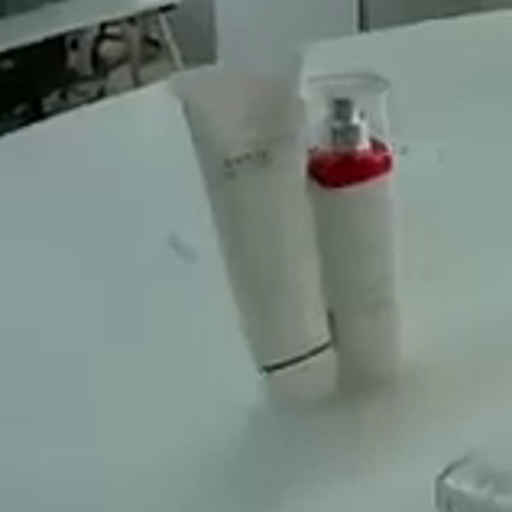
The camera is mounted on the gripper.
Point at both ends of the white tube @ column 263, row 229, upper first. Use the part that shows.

column 233, row 59 and column 303, row 398

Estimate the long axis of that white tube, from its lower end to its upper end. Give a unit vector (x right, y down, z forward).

[-0.21, -0.87, -0.44]

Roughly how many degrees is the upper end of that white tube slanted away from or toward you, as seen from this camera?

toward me by 26°

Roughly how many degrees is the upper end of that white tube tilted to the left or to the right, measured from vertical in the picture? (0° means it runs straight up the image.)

to the left by 12°

